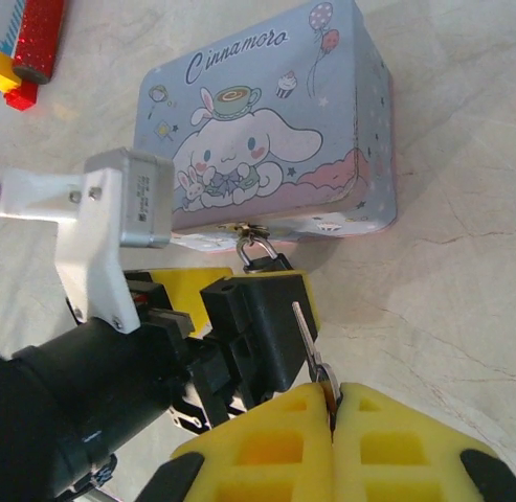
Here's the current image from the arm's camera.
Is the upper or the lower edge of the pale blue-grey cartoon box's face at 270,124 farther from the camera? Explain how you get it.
Normal (right, down, forward): (-0.59, -0.17, -0.79)
Result: The upper edge
